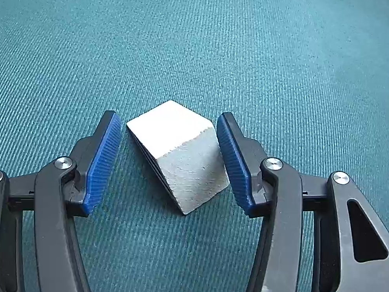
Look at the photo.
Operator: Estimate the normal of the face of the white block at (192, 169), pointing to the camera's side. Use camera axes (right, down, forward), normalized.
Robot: [0.49, 0.33, -0.81]
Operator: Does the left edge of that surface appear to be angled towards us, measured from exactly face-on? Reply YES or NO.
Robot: YES
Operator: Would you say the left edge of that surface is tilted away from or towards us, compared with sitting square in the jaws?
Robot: Towards.
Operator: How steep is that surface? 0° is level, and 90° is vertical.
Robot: 39°.
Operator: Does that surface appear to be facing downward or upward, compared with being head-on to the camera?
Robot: Down.
